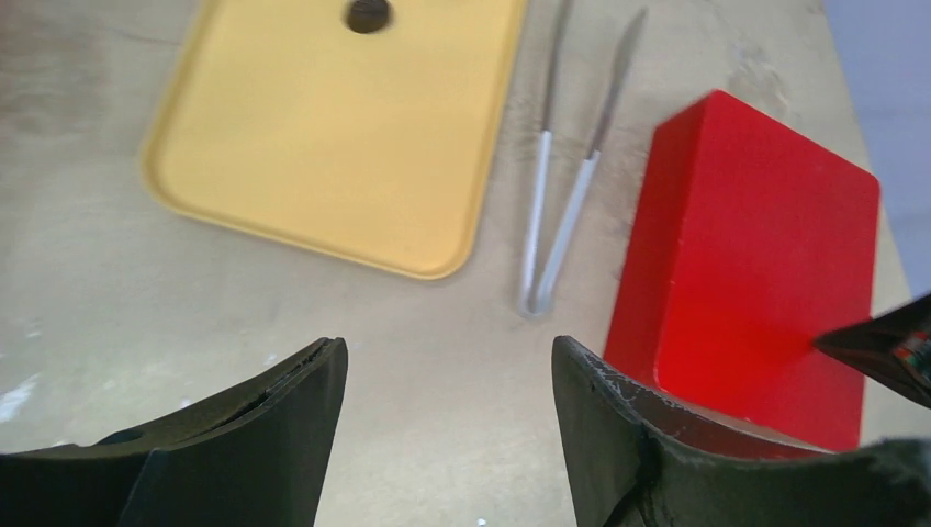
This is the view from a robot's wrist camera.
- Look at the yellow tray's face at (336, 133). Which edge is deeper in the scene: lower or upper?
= upper
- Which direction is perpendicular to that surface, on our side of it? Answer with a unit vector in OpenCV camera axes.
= (0.29, -0.16, -0.94)
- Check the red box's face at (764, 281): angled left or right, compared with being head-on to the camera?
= right
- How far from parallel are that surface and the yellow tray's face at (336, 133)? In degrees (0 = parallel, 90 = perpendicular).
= 1°
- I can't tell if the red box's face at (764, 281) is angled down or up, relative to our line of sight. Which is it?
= up
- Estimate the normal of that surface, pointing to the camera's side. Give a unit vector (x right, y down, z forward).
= (0.28, -0.16, -0.95)
